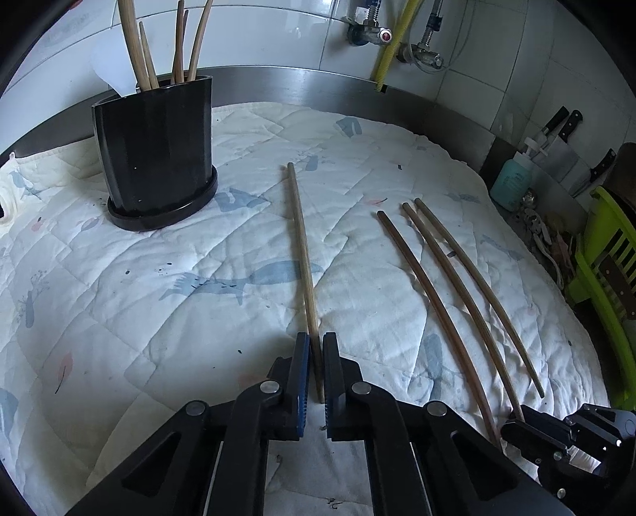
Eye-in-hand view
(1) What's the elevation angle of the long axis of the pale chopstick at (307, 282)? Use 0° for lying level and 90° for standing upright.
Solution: 0°
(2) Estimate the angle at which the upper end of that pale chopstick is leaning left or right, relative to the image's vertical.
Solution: left by 8°
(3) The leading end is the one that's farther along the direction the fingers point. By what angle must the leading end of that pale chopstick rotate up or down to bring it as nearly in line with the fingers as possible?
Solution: turn it down by 36°
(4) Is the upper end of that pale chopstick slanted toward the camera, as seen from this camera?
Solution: nope
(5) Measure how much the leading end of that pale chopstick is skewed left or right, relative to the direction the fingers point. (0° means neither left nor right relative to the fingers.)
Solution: left by 9°
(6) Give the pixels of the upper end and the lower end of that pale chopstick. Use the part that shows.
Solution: (292, 162) and (324, 403)
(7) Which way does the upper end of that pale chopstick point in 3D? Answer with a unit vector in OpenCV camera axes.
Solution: x=-0.13, y=-0.73, z=0.67
